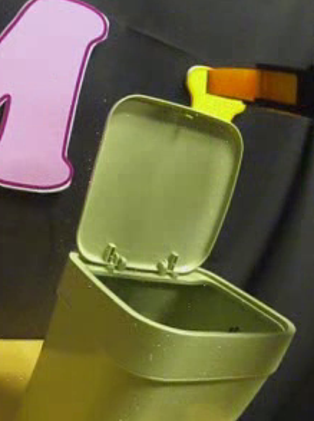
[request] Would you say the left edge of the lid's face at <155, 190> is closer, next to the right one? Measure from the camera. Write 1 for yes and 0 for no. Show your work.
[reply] Normal (right, down, forward): (0.55, 0.24, -0.80)
Result: 1
